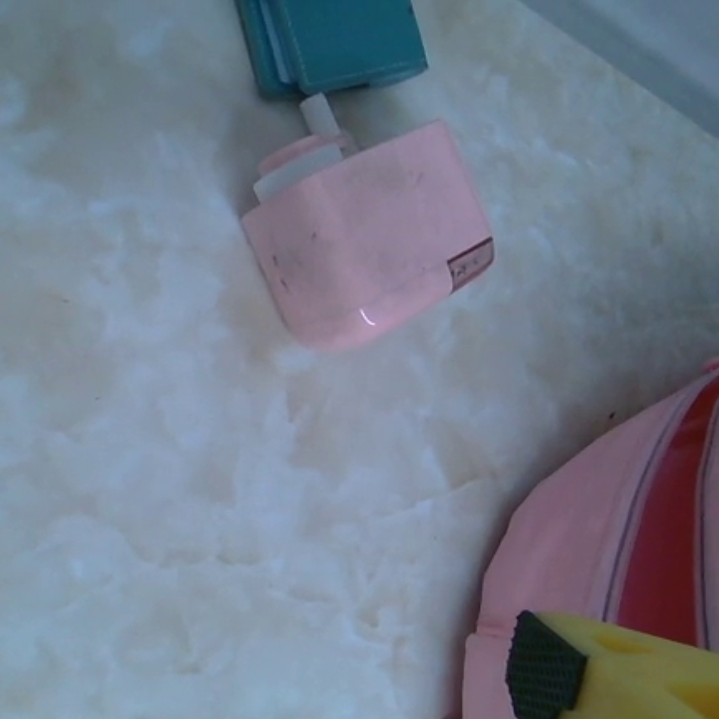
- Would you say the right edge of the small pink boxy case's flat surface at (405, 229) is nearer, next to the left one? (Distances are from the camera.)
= No
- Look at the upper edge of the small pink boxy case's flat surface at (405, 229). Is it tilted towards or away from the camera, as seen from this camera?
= Away from the camera
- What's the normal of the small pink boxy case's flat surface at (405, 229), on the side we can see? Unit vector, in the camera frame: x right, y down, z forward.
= x=0.57, y=-0.08, z=-0.82
